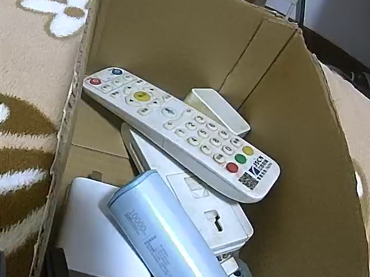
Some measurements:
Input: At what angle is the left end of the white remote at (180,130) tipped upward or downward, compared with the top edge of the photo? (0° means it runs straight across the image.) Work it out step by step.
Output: Ends: left (88,72); right (267,194)
Result: 34° up.
